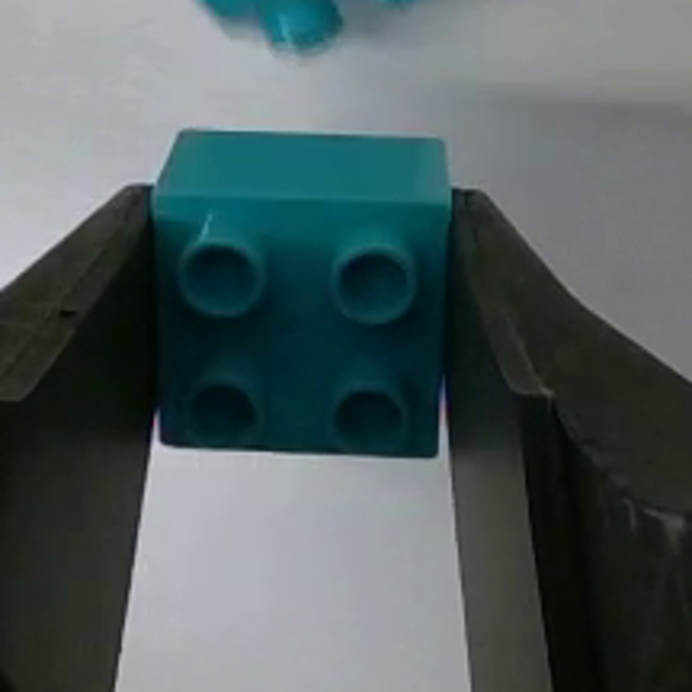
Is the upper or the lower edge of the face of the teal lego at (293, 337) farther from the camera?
the lower edge
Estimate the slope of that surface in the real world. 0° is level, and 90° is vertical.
9 deg
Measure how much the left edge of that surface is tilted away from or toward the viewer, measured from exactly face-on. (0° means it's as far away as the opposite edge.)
away from the viewer by 2 deg
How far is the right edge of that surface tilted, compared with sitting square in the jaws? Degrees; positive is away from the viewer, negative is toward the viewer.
1
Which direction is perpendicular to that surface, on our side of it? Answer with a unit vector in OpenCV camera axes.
[0.01, 0.48, -0.88]
